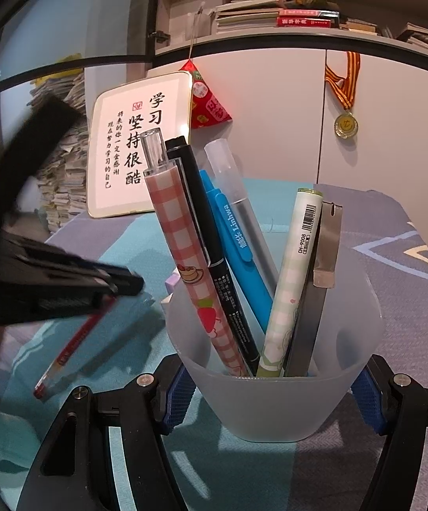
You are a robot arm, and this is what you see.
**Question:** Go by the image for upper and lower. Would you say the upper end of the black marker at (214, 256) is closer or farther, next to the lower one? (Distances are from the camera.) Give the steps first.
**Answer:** Ends: upper (180, 136); lower (258, 373)
Axis, lower to upper (right, down, forward): (-0.31, -0.92, -0.24)
Result: closer

